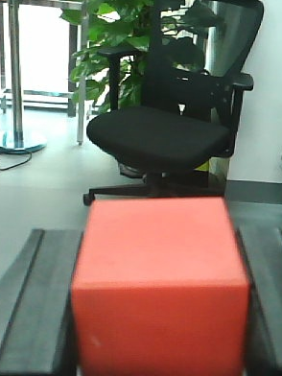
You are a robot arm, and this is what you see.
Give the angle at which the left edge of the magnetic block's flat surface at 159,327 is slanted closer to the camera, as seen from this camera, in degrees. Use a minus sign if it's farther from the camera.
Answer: 3
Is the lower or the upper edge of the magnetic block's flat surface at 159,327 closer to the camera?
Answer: Upper
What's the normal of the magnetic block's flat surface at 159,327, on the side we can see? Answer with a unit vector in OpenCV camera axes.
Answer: [0.01, 0.35, -0.94]
